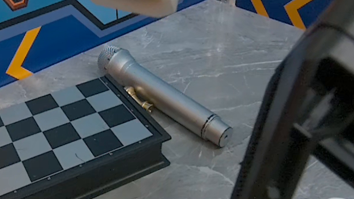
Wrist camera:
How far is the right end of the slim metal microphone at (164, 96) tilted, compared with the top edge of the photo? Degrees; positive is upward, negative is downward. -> -35
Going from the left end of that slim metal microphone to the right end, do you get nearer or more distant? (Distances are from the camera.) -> Nearer.
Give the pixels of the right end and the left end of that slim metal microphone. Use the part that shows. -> (227, 140) and (100, 51)
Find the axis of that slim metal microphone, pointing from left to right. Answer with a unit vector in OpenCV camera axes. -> [0.72, 0.47, -0.52]
